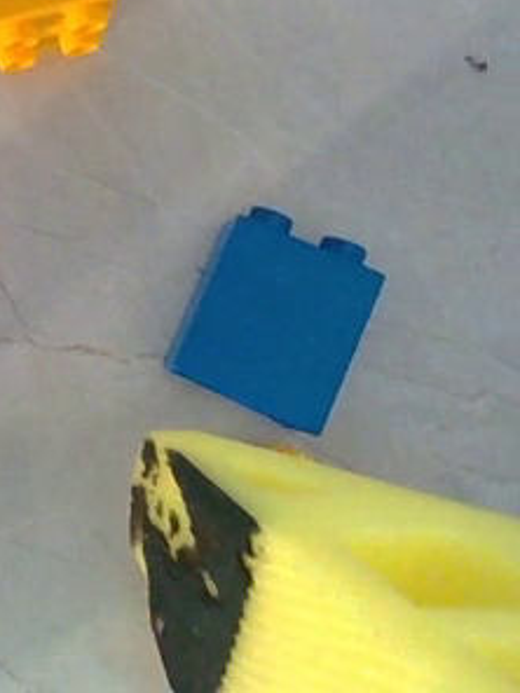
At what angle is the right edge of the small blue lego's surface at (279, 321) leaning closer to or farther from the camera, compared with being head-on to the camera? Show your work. Normal (right, down, forward): x=0.24, y=-0.02, z=-0.97
Result: Farther by 15 deg
